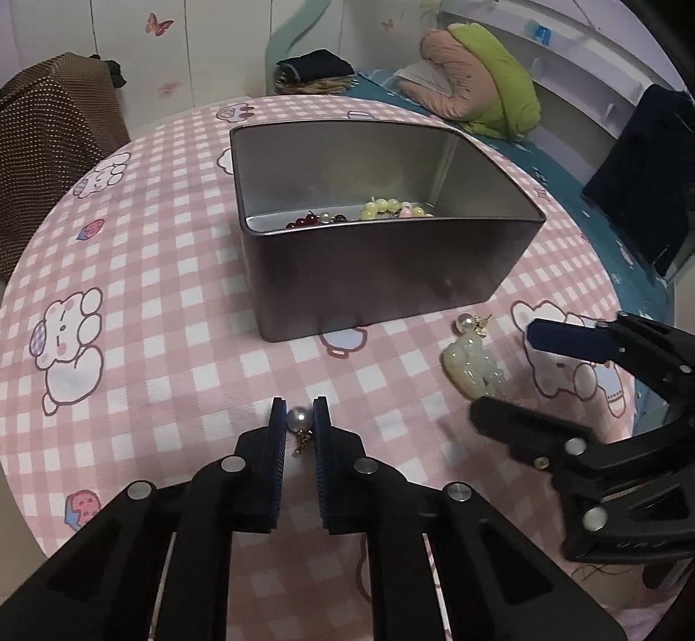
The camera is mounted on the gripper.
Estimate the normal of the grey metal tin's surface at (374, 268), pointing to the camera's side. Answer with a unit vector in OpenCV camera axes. [0.29, 0.83, -0.48]
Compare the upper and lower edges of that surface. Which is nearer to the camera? the upper edge
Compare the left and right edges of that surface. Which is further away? the right edge
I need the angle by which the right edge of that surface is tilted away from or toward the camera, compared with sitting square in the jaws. 13° away from the camera
